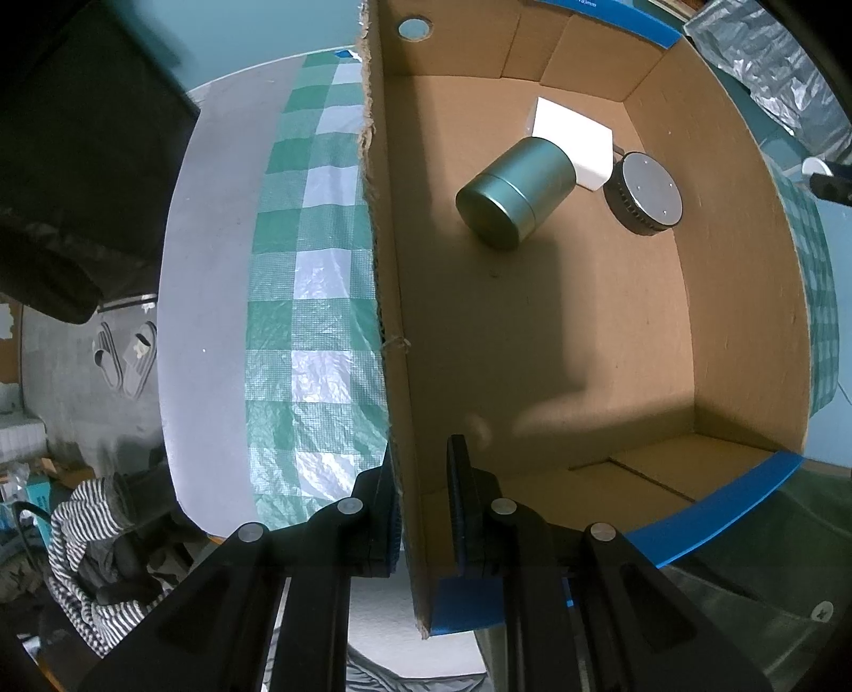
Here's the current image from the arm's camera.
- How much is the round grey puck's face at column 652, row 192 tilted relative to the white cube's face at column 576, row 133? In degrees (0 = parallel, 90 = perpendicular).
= 2 degrees
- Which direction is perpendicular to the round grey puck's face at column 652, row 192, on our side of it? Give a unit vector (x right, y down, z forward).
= x=0.02, y=-0.05, z=-1.00
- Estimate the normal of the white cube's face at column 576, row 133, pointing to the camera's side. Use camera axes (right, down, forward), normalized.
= x=0.05, y=-0.04, z=-1.00
